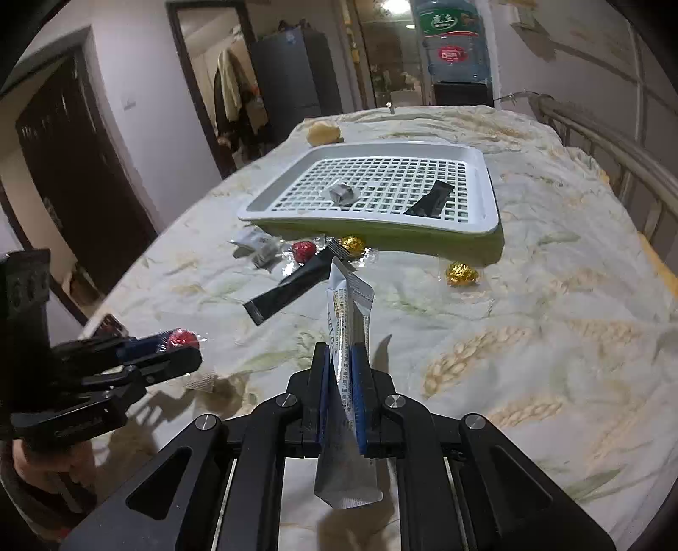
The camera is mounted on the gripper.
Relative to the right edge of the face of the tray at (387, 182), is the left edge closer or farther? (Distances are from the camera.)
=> farther
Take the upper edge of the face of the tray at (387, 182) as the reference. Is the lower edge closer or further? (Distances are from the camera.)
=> closer
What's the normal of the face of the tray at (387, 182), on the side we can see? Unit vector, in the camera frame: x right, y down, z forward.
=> (-0.20, -0.69, -0.70)
